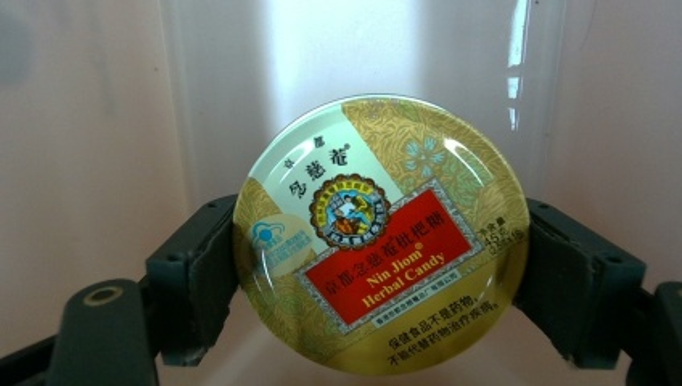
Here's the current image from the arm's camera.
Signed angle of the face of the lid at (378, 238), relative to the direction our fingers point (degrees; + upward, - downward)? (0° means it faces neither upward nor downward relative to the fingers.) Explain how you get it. Normal (right, down, forward): [-0.04, 0.21, -0.98]
Fingers: [-0.01, -0.31, 0.95]
Result: 6
